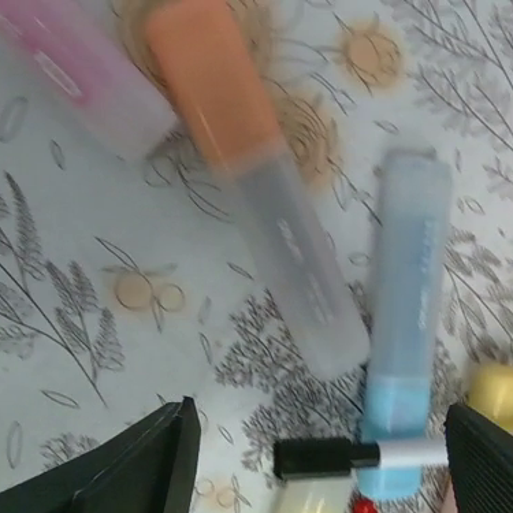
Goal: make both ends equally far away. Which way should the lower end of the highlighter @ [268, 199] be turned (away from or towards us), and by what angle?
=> Turn it 9 deg towards us
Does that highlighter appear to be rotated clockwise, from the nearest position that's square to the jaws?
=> No
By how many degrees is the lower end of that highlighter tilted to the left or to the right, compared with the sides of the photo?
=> 25 deg right
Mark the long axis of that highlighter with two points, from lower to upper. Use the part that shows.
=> [349, 371] and [174, 0]
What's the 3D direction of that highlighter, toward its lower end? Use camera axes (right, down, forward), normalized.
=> (0.43, 0.87, 0.22)
